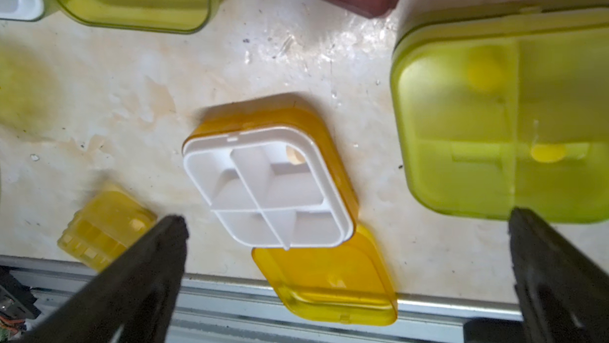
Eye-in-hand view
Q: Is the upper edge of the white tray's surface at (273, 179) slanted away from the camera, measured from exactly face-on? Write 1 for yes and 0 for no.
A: 0
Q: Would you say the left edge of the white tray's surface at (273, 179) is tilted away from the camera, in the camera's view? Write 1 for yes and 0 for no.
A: 1
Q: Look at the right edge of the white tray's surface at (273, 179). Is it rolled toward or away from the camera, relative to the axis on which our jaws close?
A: toward
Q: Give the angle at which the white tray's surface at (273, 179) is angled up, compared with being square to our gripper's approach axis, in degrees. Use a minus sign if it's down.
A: -4
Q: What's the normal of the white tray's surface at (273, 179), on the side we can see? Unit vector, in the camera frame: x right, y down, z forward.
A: (-0.29, 0.74, -0.61)
